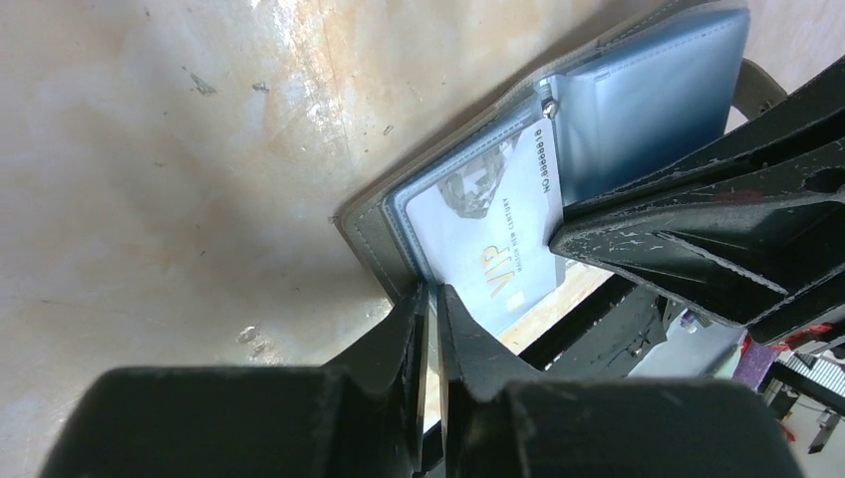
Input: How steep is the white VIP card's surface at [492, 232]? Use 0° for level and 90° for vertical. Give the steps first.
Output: Normal (right, down, forward): [0.52, 0.46, -0.72]
Up: [0.59, 0.43, -0.68]
Result: 5 degrees
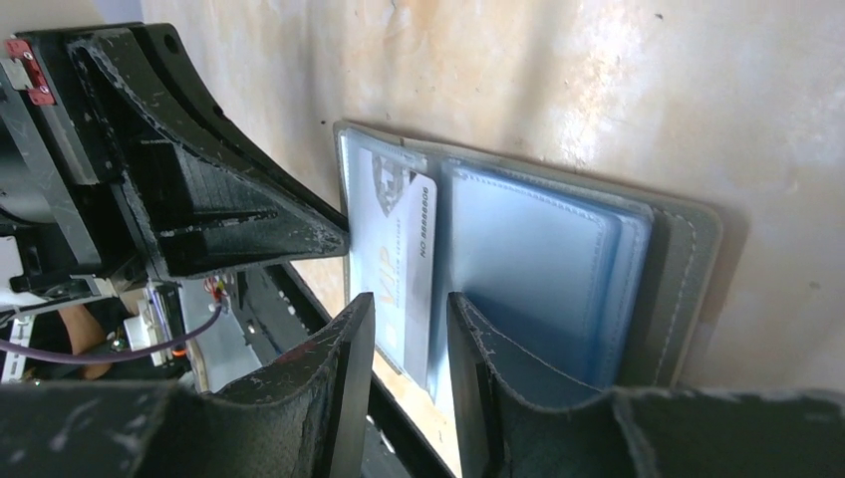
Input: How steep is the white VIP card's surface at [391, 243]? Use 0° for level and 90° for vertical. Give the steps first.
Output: Normal (right, down, forward): [-0.81, 0.19, -0.55]
Up: [-0.78, 0.20, -0.59]
Result: 3 degrees
